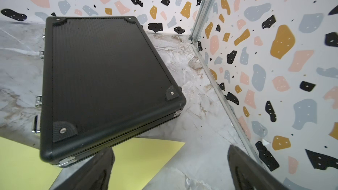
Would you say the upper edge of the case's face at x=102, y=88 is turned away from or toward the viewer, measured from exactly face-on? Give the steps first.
Normal (right, down, forward): x=0.22, y=-0.56, z=-0.80
Result: Away
